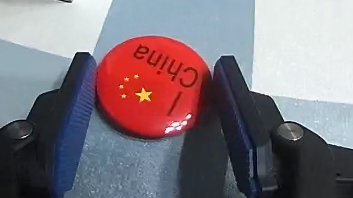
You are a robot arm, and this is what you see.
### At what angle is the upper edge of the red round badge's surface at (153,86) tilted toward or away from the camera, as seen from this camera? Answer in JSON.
{"direction": "away", "degrees": 24}

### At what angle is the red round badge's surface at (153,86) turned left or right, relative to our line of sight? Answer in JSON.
{"direction": "right", "degrees": 1}

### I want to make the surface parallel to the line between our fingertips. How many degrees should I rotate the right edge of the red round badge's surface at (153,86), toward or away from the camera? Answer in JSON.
{"turn": "toward", "degrees": 2}

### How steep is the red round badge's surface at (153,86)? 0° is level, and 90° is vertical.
2 deg

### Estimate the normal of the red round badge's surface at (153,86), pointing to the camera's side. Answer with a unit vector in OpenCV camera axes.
[0.08, -0.37, -0.92]

